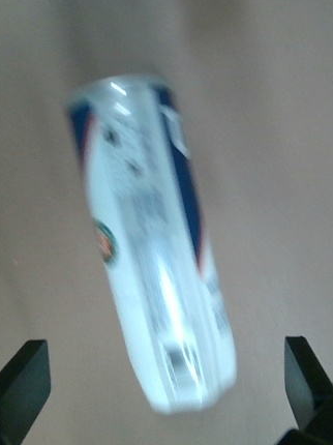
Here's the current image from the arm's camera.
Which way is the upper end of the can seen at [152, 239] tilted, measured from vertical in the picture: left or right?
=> left
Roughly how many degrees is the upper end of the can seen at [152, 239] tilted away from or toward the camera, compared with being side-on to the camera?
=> toward by 8°
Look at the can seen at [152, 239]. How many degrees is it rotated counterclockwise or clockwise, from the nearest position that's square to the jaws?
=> counterclockwise by 12°
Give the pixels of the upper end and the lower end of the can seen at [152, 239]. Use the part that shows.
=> [115, 77] and [192, 411]
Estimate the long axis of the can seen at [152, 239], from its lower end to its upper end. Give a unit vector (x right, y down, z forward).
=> (-0.22, -0.97, -0.08)
